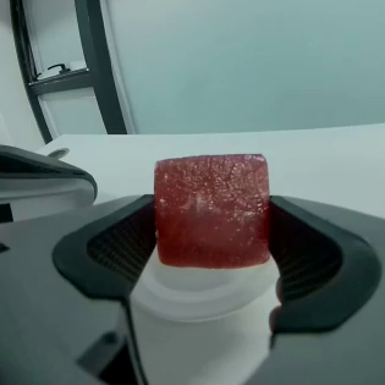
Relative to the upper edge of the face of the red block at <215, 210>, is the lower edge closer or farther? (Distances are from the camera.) Farther
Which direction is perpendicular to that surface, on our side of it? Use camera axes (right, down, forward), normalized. x=-0.18, y=0.14, z=-0.97
